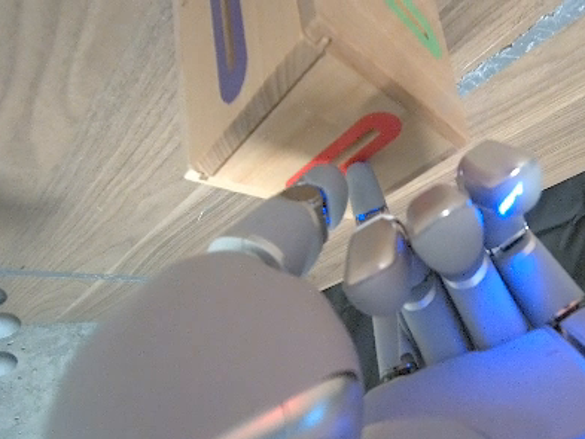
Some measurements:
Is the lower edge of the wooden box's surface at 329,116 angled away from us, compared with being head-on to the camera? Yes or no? Yes
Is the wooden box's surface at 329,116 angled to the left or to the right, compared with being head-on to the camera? Right
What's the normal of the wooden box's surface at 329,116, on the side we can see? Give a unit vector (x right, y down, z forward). (0.09, 0.88, -0.46)
